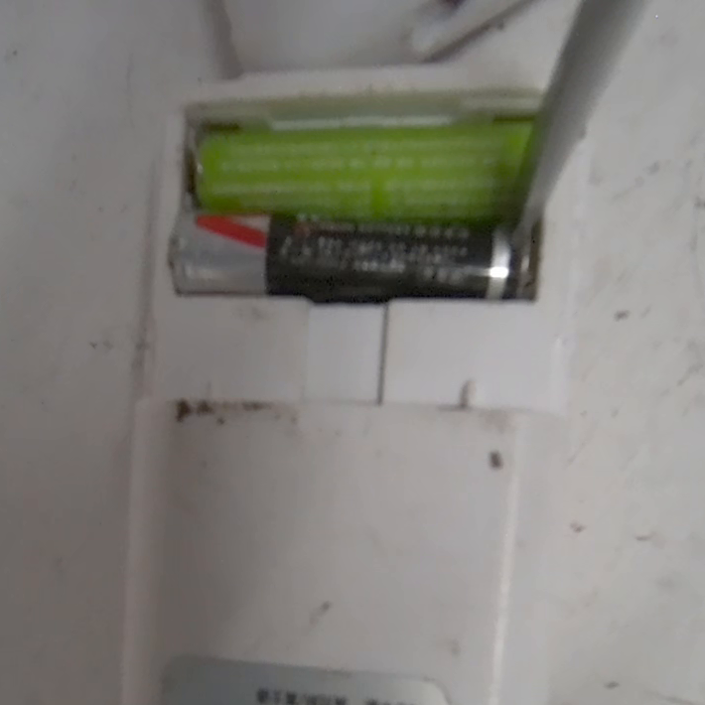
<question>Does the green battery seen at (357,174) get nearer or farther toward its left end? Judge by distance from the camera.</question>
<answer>Farther</answer>
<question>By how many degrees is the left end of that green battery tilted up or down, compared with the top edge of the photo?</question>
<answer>0°</answer>
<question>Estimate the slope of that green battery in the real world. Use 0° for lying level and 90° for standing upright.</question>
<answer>6°</answer>
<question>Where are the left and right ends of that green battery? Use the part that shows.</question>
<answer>(193,173) and (524,175)</answer>
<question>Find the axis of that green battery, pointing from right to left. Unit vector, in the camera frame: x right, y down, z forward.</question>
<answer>[-0.98, -0.07, 0.18]</answer>
